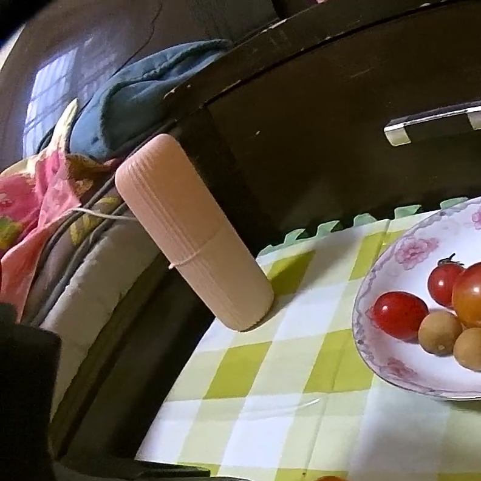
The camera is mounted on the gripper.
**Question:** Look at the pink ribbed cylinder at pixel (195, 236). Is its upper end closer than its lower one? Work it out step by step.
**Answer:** Ends: upper (138, 149); lower (259, 321)
Axis, lower to upper (right, down, forward): x=-0.54, y=-0.76, z=-0.35
Result: yep

